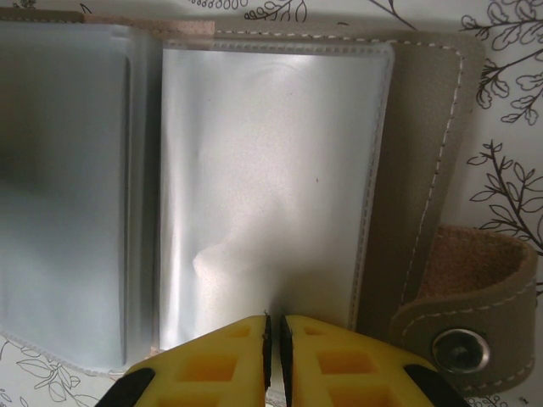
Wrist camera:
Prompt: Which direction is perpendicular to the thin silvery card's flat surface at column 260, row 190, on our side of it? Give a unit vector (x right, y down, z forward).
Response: [-0.28, 0.27, -0.92]

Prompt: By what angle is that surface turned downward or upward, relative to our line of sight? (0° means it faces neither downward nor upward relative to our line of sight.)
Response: 14° down

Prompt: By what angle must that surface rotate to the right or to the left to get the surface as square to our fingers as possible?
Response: turn it 16° right

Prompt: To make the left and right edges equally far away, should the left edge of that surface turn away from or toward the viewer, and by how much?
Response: turn it 18° toward the viewer

